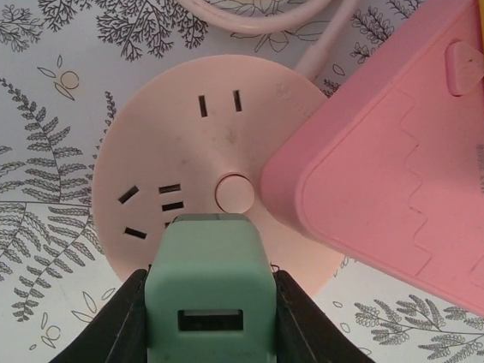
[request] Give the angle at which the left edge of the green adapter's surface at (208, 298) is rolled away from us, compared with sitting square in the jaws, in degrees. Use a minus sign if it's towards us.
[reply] -2
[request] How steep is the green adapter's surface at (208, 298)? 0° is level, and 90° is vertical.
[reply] 8 degrees
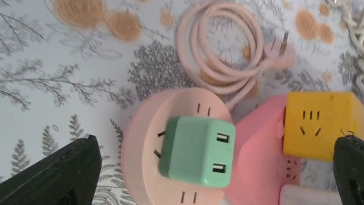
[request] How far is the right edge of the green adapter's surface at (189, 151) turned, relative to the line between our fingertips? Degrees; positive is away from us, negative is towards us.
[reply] -39
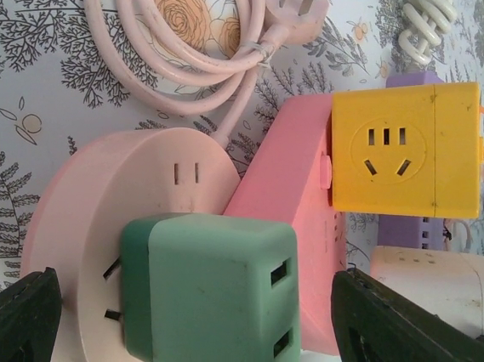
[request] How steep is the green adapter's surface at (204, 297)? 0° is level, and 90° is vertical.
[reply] 69 degrees
